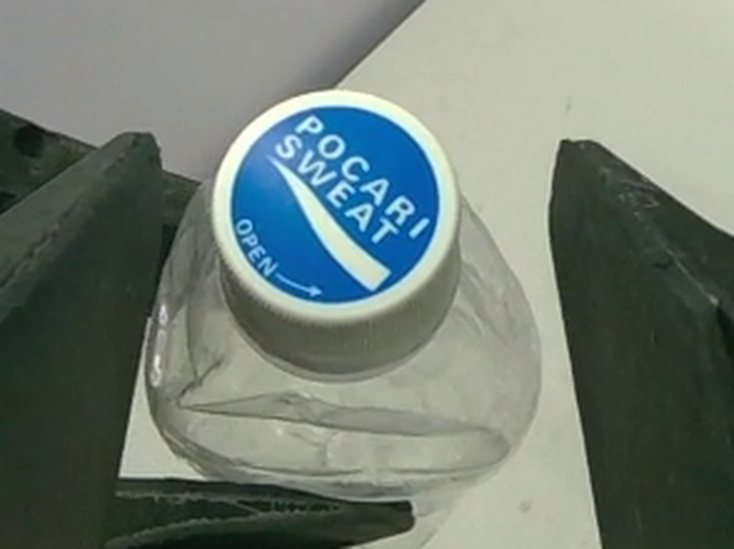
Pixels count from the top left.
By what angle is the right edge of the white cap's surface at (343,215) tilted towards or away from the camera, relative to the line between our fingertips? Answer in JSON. {"direction": "away", "degrees": 3}
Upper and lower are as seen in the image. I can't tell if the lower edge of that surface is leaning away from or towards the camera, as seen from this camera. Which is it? towards
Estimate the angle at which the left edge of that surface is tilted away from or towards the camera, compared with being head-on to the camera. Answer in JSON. {"direction": "towards", "degrees": 2}
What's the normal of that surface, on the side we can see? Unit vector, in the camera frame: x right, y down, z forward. [0.06, -0.22, -0.97]
